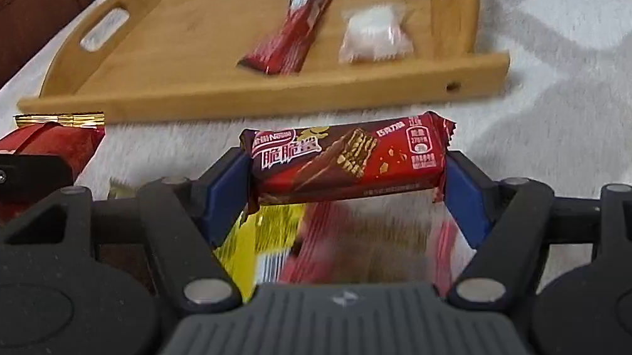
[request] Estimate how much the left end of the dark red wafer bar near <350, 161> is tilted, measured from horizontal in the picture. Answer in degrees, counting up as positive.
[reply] -7
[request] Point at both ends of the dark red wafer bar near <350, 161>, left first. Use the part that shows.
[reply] <243, 171> and <457, 146>
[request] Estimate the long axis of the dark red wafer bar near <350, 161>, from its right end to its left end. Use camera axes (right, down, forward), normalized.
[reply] [-0.99, 0.11, 0.03]
